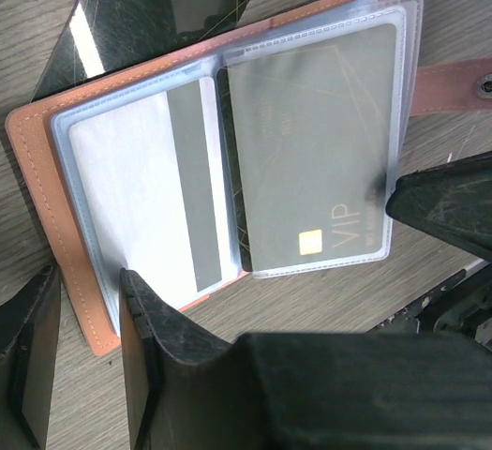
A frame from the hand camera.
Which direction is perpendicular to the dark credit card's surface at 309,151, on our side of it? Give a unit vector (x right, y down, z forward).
[0.07, 0.48, -0.87]
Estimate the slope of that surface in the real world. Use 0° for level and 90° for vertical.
37 deg.
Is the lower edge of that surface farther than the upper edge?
Yes.
